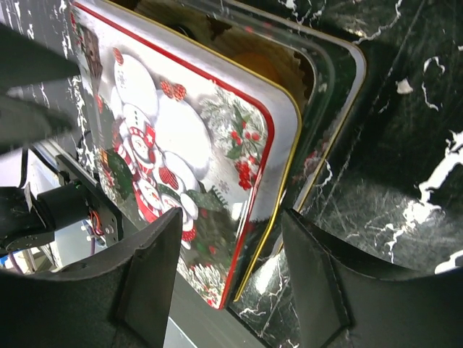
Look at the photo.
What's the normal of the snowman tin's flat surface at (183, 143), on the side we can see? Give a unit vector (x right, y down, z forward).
[-0.67, 0.38, -0.64]

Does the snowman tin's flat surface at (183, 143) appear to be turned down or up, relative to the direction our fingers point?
up

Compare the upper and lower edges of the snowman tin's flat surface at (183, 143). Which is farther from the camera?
lower

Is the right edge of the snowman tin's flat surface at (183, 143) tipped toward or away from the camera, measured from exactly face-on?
toward

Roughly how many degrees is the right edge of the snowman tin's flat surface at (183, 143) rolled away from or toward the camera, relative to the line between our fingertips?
toward by 42 degrees

